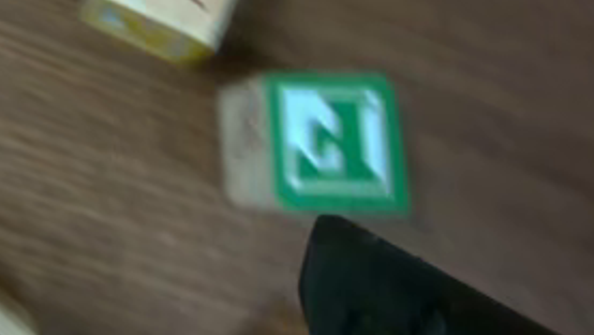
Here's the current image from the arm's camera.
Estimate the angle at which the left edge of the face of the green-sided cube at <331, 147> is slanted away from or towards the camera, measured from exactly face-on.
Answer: 23 degrees towards the camera
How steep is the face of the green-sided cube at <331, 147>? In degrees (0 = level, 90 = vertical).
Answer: 3 degrees
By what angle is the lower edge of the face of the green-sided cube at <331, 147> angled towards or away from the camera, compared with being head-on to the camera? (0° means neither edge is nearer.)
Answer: 5 degrees towards the camera
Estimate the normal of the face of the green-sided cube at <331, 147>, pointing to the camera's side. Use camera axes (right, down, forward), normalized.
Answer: [0.36, -0.04, -0.93]
